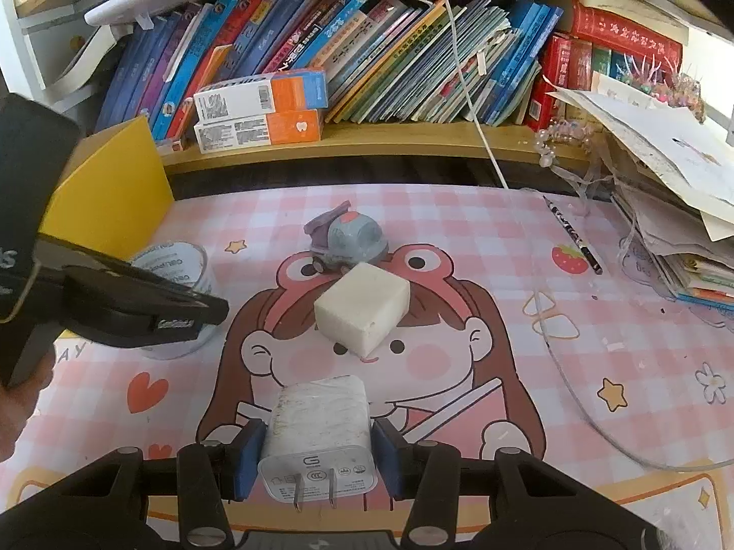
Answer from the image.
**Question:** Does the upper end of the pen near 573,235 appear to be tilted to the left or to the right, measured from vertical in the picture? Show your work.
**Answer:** Ends: upper 544,197; lower 601,274
Result: To the left.

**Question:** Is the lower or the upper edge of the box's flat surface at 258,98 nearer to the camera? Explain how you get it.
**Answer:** Normal (right, down, forward): (0.03, 0.65, -0.76)
Result: The upper edge.

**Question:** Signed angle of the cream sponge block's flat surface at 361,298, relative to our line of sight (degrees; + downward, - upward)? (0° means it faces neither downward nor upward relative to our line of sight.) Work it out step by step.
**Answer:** Normal (right, down, forward): (-0.02, -0.70, -0.71)
Result: -41

